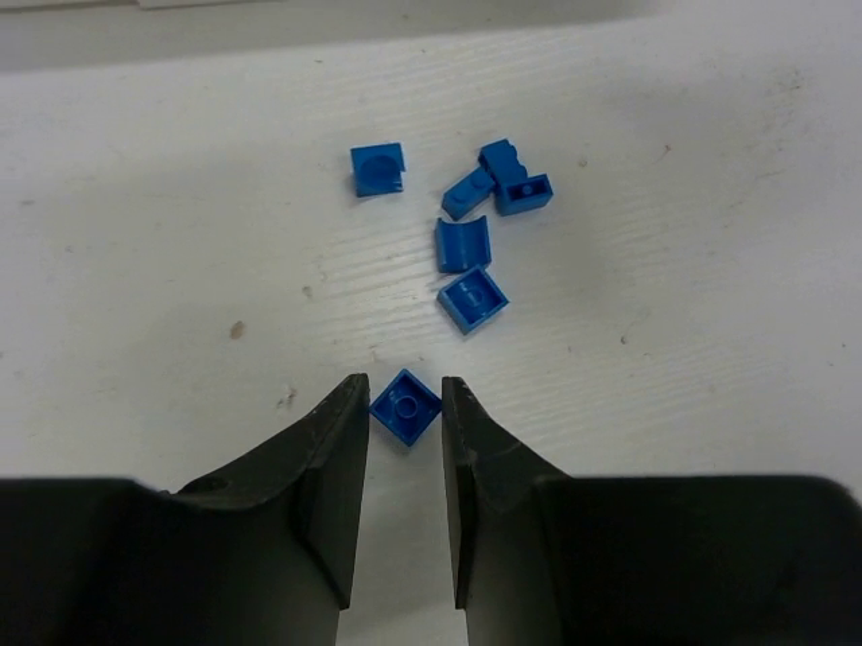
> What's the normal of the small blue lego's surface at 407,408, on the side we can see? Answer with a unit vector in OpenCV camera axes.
(0.14, -0.21, -0.97)
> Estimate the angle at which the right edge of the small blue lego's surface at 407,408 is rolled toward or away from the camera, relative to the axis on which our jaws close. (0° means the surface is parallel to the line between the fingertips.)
Away from the camera by 9°
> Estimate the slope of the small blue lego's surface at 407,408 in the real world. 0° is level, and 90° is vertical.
3°
